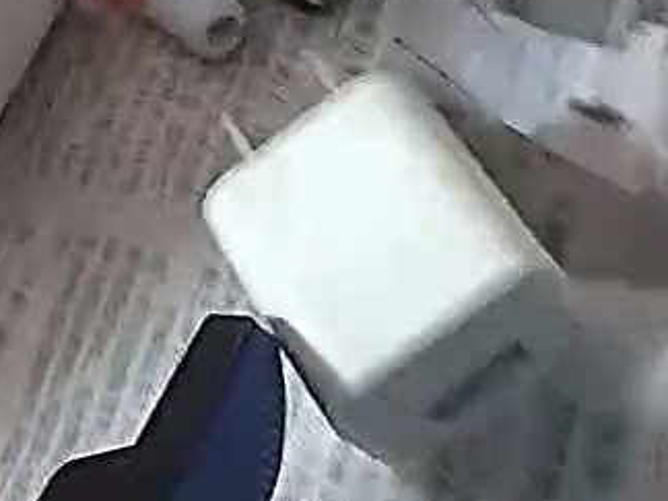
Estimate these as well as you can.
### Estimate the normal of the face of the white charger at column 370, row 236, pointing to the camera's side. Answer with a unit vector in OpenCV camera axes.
x=-0.36, y=-0.34, z=-0.87

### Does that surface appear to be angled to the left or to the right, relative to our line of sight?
To the left

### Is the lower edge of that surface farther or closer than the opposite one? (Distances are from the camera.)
Closer

